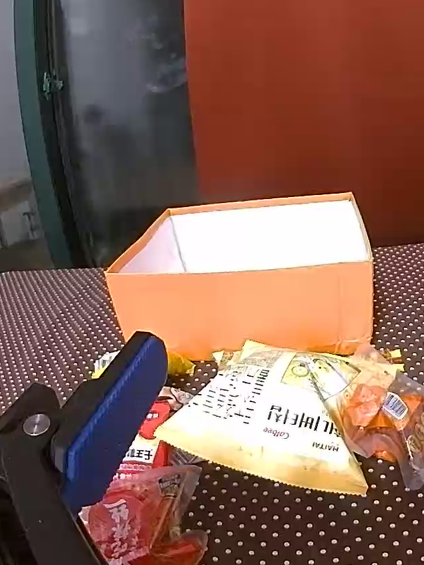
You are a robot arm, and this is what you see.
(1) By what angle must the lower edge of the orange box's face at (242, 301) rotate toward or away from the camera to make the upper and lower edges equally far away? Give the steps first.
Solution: Normal (right, down, forward): [-0.20, 0.51, -0.84]
Result: turn it toward the camera by 33 deg
